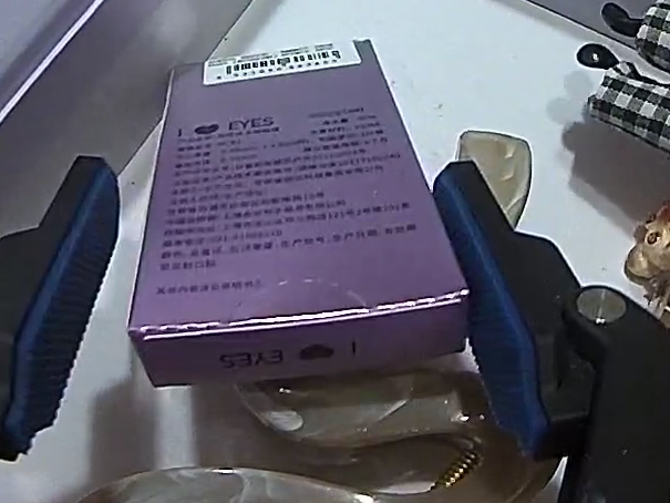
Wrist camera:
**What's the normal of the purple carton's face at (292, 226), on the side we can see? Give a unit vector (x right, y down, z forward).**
[-0.07, -0.68, -0.73]

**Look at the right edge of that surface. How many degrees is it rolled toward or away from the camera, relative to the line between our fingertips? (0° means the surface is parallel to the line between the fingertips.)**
Toward the camera by 8 deg.

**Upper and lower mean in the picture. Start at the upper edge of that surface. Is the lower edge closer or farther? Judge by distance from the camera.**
Closer.

